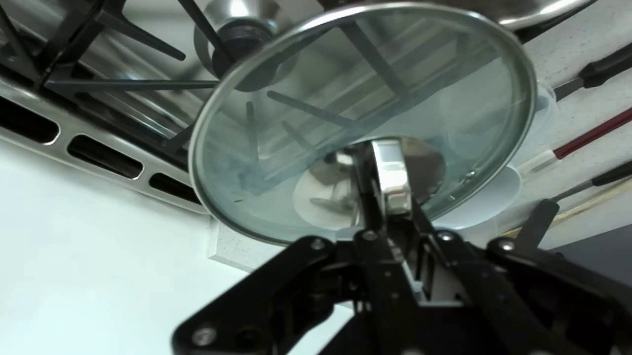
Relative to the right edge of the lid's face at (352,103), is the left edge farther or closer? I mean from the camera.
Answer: Closer
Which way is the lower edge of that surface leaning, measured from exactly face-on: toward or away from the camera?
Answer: Away
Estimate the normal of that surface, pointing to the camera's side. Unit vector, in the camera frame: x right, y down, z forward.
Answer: (0.20, 0.72, -0.67)
